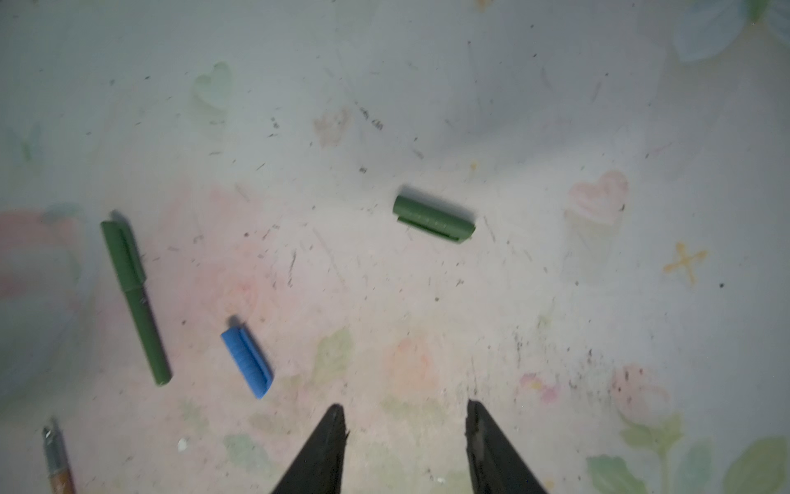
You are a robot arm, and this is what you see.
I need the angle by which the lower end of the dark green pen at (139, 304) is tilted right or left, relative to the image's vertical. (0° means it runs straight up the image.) Right by 18 degrees
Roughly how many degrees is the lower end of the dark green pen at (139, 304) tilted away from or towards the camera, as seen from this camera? 0 degrees
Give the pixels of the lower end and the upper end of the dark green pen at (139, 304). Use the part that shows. (164, 384) and (112, 220)
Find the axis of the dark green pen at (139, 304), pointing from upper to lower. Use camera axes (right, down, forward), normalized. (0.24, 0.97, 0.04)
